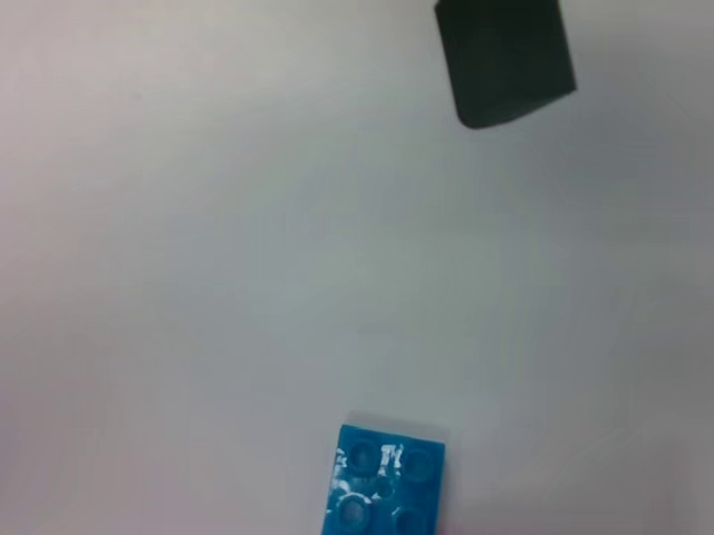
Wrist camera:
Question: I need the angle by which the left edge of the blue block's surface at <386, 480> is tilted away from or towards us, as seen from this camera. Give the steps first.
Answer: Normal (right, down, forward): x=0.00, y=-0.35, z=-0.94
Result: 2° towards us

